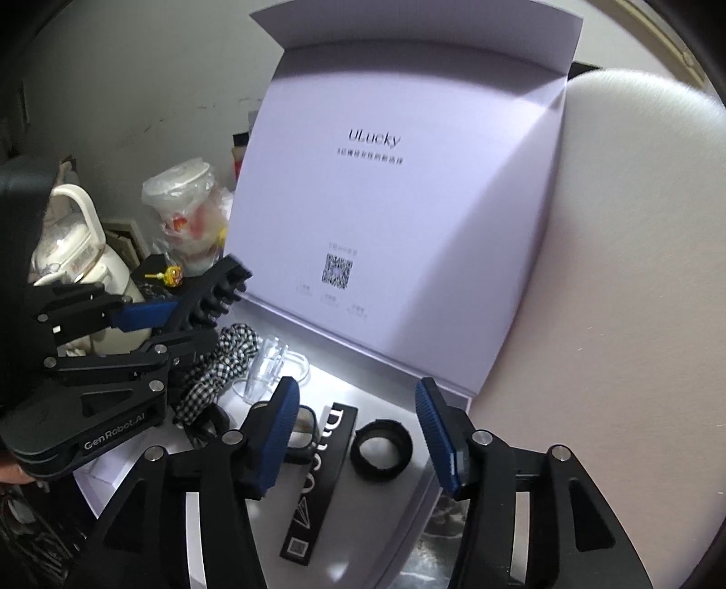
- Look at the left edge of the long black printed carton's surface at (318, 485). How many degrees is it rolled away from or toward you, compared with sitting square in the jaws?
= 1° away.
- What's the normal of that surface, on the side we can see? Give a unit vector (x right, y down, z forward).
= x=-0.01, y=-0.71, z=-0.71
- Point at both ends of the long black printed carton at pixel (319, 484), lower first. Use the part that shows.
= (292, 562) and (346, 404)
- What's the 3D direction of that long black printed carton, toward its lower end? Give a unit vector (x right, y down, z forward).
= x=-0.25, y=0.68, z=-0.69
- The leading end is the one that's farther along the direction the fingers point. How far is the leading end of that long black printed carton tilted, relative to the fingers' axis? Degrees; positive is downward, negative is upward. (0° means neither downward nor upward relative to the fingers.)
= -33
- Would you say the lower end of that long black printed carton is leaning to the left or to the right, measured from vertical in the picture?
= Left.
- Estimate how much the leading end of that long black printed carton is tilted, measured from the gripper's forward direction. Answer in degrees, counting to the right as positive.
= 18
